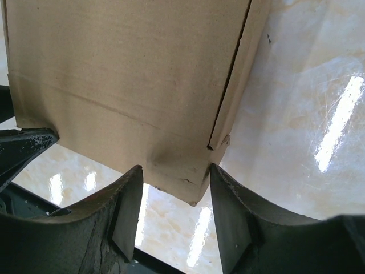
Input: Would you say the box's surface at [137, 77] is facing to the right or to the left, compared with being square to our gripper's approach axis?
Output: left
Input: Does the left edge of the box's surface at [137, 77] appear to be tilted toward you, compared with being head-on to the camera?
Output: no
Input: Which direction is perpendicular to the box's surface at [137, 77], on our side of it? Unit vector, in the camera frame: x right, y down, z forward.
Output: x=-0.39, y=0.32, z=-0.86
